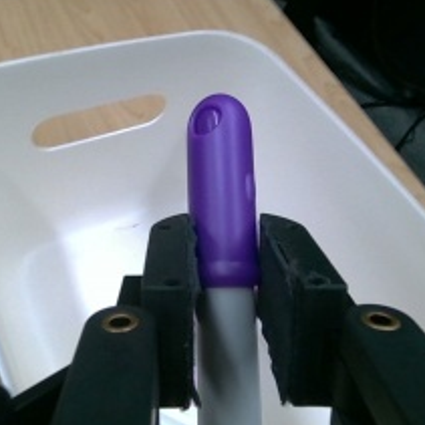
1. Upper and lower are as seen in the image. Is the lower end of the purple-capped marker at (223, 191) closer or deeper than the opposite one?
closer
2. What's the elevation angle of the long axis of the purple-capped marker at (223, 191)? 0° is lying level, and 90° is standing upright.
15°
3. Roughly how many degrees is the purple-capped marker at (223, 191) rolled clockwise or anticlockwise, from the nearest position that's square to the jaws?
3° anticlockwise
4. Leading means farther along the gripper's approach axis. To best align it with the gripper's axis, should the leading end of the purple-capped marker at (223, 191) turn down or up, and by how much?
turn it 54° down
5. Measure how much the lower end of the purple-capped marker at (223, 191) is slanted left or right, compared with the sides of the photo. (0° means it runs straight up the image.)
4° right
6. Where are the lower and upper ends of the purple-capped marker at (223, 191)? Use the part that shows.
(230, 286) and (216, 95)
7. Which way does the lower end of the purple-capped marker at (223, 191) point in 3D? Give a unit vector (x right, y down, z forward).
(0.06, 0.95, -0.32)
